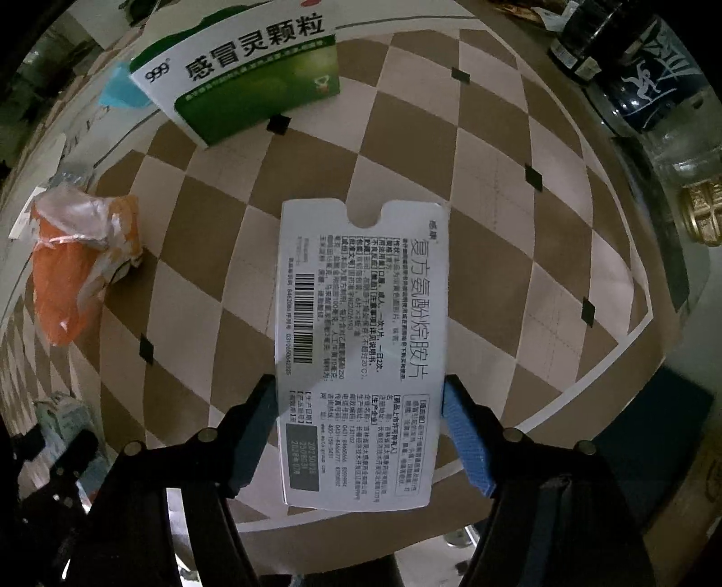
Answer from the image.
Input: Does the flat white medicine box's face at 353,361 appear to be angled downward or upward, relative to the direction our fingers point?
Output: upward
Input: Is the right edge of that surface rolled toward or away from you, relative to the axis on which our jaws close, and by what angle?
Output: 1° away from me
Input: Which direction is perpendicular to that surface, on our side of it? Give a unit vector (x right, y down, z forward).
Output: [0.02, -0.08, -1.00]
